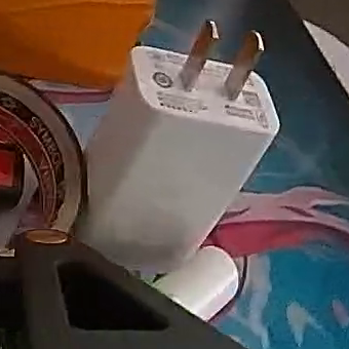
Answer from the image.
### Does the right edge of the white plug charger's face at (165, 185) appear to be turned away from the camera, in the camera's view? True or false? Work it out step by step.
Normal (right, down, forward): [0.19, 0.70, -0.68]
Result: true

